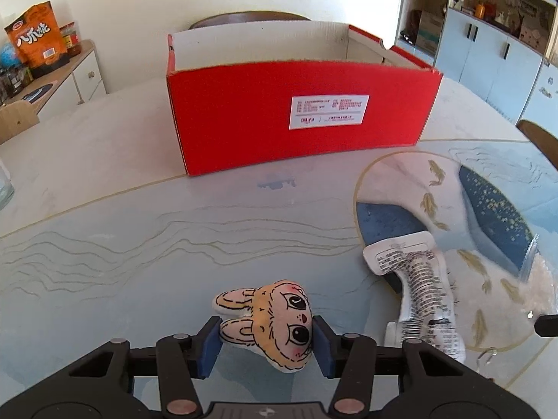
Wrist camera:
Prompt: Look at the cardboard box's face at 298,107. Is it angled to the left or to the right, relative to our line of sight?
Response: To the right.

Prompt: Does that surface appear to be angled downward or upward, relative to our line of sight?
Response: Downward.

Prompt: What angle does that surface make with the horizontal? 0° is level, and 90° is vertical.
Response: 87°.

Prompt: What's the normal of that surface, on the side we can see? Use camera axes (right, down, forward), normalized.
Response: [0.24, 0.76, -0.60]

